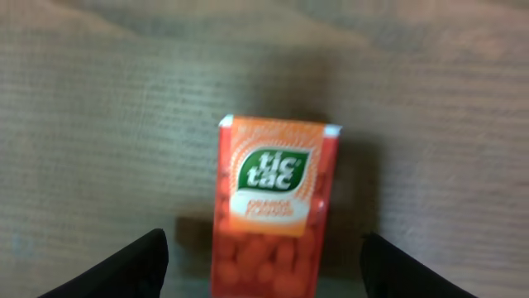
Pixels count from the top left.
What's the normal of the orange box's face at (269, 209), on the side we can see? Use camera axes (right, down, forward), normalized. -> x=-0.01, y=0.12, z=-0.99
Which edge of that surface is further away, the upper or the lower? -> Lower
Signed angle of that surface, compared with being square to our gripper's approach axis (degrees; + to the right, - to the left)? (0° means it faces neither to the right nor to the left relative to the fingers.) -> 2
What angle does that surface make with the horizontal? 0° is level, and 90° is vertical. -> 1°
